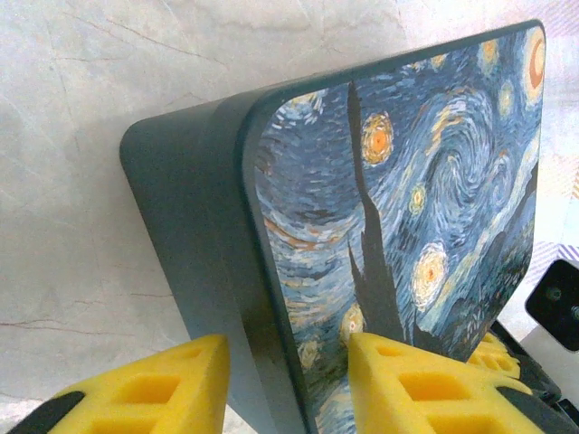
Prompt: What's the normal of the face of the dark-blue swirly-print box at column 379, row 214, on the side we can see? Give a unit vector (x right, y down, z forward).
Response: [0.66, 0.15, -0.73]

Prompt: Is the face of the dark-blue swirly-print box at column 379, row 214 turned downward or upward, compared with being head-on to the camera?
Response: Down.

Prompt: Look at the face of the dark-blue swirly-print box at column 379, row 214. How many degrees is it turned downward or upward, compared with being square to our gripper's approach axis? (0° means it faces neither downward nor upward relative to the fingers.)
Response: Up by 14 degrees.

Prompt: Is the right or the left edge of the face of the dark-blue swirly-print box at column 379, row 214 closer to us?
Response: Left.

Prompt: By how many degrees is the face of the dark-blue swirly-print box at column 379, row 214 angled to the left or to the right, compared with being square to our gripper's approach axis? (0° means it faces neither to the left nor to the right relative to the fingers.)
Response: Right by 41 degrees.

